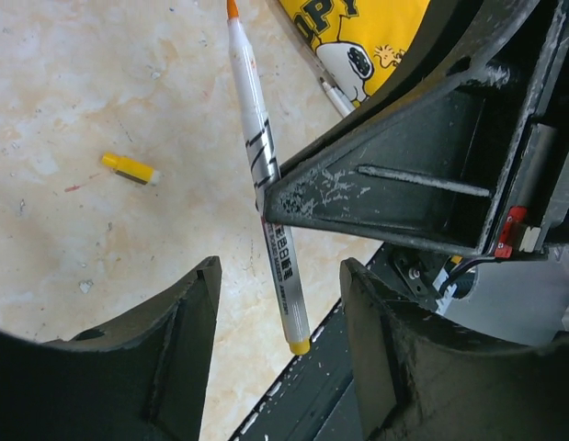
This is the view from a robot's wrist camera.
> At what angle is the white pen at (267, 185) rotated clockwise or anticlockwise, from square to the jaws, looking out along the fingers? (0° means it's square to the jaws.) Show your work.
Ends: upper (229, 0); lower (301, 354)
Axis, lower to upper (right, down, forward): [-0.18, -0.94, -0.28]
Fingers: [0.00, -0.76, 0.65]
Result: 12° anticlockwise
